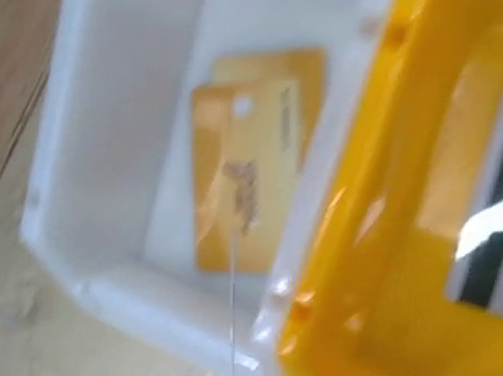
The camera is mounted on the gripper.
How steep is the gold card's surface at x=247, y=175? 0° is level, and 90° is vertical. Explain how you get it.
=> Normal (right, down, forward): [-0.42, 0.00, -0.91]
Up: [-0.42, 0.01, -0.91]
Result: 1°
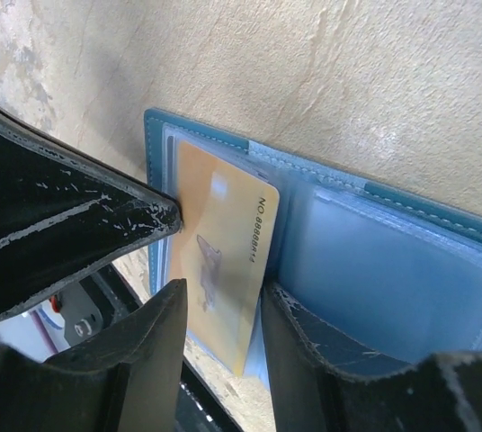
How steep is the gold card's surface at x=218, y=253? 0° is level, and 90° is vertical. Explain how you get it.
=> Normal (right, down, forward): [-0.64, 0.30, -0.70]
Up: [-0.65, 0.33, -0.68]
Result: 2°
